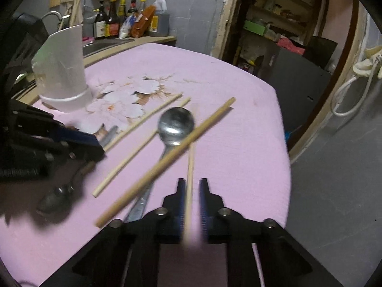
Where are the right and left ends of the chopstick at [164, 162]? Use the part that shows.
[235, 99] and [96, 226]
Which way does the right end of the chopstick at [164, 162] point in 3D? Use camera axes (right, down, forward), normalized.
(0.60, -0.56, 0.57)
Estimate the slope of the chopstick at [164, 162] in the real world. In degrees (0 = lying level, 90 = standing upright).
1 degree.
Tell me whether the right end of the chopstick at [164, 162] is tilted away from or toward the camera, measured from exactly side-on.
Away from the camera.
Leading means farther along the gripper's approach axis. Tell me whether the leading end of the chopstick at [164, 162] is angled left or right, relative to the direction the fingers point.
Right.
